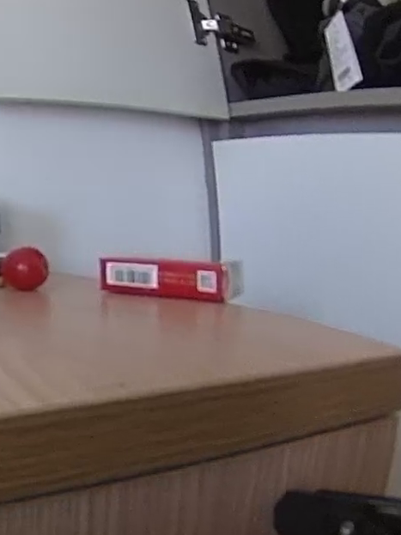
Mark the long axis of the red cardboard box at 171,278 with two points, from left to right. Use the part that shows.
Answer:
100,273 and 241,285
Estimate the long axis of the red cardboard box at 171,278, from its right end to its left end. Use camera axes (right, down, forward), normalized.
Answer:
[-0.96, -0.04, 0.27]
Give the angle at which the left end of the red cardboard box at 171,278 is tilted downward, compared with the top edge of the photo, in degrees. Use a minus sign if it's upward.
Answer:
-5
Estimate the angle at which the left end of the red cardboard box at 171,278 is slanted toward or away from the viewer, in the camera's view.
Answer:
Away by 19°
